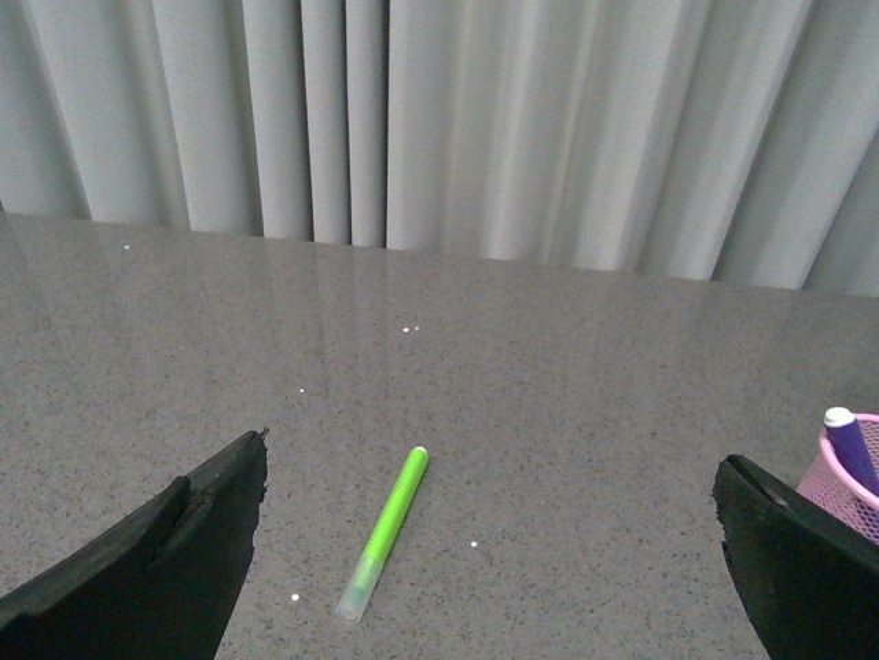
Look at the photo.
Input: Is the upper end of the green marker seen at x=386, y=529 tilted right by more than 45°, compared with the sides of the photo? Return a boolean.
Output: false
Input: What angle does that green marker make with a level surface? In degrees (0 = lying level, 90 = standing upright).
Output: 7°
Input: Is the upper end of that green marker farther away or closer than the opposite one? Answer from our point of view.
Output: farther away
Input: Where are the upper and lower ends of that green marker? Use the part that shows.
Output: x=422, y=447 and x=347, y=619
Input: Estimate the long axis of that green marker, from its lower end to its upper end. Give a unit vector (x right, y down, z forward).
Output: x=0.30, y=-0.58, z=0.76
